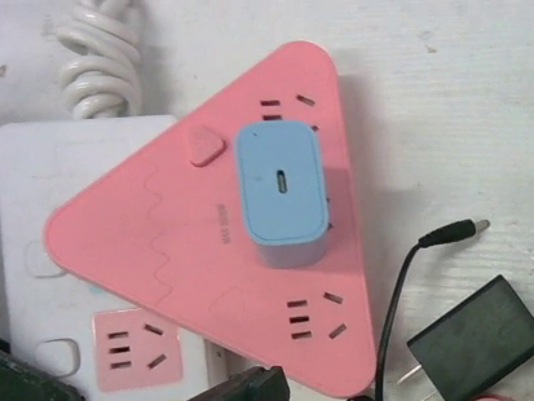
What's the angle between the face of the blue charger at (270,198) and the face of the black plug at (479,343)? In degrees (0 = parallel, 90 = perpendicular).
12°
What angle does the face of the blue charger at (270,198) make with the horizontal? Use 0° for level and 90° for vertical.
11°
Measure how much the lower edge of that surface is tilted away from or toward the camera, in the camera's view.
12° toward the camera
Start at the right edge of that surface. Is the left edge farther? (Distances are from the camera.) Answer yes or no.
Yes
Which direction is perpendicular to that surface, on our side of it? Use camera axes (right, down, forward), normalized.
x=-0.29, y=-0.20, z=-0.94
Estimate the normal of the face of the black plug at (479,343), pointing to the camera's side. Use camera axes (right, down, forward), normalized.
x=-0.48, y=-0.24, z=-0.85
